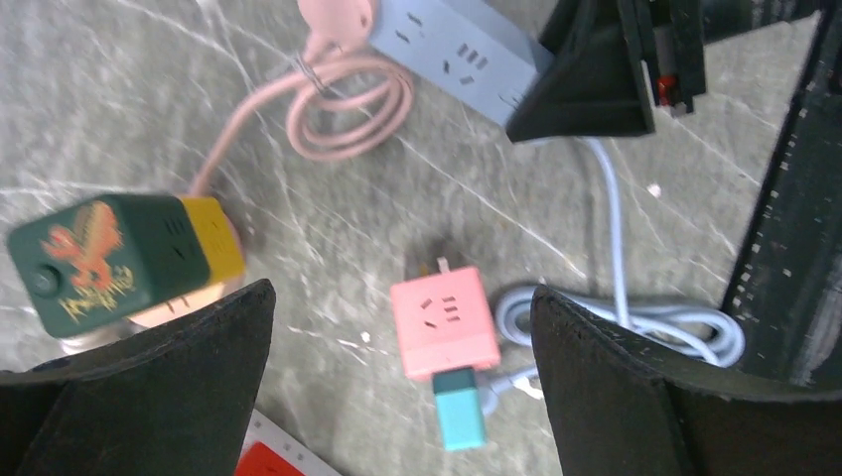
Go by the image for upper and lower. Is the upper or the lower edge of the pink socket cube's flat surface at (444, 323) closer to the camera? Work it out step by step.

Normal (right, down, forward): (-0.19, -0.36, -0.92)
Result: the lower edge

